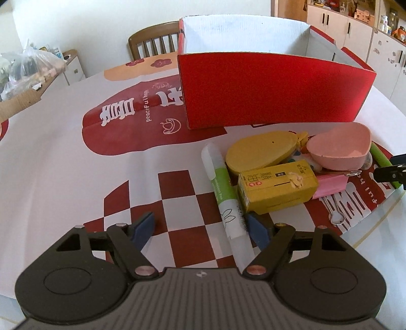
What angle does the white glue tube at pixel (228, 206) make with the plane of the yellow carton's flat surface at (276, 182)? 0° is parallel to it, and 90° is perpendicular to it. 0 deg
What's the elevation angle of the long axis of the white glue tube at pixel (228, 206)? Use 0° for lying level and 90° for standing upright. 2 deg
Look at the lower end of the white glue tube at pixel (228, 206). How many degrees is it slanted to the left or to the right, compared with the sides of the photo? 17 deg to the right
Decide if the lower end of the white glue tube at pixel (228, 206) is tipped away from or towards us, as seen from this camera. towards us
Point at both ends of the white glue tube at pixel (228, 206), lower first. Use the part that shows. (247, 270) and (208, 143)
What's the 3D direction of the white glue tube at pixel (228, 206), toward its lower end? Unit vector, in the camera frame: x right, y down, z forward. (0.21, 0.78, -0.59)
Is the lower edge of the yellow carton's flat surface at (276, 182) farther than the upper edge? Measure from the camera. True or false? false
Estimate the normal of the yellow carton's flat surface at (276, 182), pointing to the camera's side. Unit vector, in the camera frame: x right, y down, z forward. (-0.07, -0.59, -0.80)
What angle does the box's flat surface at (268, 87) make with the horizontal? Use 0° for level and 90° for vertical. 82 deg
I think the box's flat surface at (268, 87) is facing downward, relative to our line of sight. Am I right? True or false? true
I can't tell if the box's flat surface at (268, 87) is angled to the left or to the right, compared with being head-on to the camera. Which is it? to the right
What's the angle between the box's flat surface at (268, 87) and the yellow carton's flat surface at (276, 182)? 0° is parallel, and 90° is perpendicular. 85 deg
